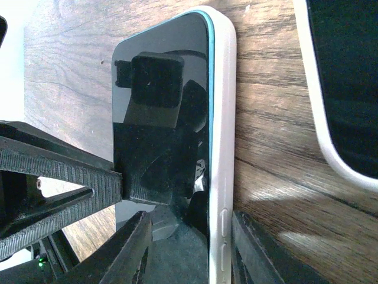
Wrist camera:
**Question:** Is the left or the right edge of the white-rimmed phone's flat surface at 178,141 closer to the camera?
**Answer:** right

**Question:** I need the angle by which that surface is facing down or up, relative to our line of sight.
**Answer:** 3° down

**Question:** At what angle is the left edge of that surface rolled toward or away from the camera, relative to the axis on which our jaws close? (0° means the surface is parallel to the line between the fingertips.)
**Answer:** 42° away

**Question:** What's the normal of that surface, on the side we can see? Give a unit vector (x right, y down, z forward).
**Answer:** x=-0.68, y=0.04, z=-0.73

